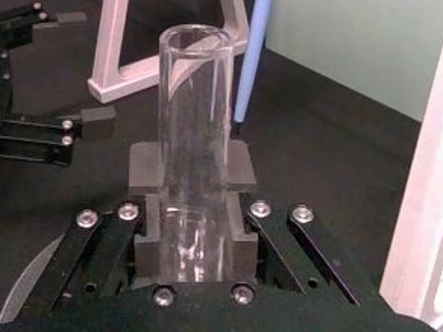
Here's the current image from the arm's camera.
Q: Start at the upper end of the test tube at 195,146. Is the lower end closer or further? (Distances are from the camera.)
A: Further
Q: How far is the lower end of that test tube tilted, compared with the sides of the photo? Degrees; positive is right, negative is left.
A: 0
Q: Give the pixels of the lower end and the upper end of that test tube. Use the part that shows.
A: 195,282 and 195,24
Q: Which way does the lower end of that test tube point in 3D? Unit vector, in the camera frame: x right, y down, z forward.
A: x=-0.03, y=0.85, z=0.53
